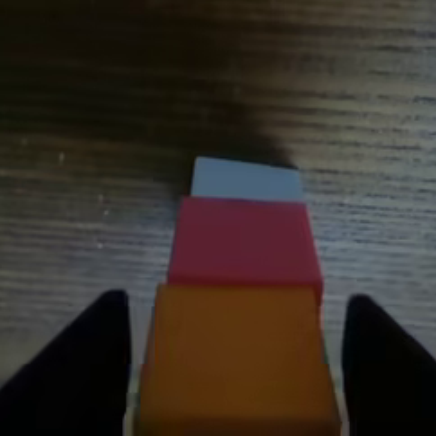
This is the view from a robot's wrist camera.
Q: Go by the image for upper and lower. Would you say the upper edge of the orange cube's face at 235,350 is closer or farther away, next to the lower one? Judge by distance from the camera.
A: Farther away.
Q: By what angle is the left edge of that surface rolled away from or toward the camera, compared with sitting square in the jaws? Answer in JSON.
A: {"direction": "toward", "degrees": 3}
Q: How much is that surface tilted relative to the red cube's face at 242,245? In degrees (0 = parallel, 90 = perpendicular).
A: 2°.
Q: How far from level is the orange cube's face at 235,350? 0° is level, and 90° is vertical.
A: 87°.
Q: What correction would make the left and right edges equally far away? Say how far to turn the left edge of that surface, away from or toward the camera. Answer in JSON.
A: {"turn": "away", "degrees": 4}
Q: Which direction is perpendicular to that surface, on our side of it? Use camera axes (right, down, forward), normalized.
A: [0.03, -0.85, -0.53]
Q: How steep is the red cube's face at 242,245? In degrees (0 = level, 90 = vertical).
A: 89°.
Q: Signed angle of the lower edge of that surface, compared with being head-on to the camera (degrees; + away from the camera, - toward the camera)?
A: -58
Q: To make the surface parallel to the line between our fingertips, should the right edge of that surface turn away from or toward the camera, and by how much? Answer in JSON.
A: {"turn": "toward", "degrees": 3}
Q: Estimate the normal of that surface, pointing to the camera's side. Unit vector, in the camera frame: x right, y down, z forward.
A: [0.04, -0.87, -0.50]
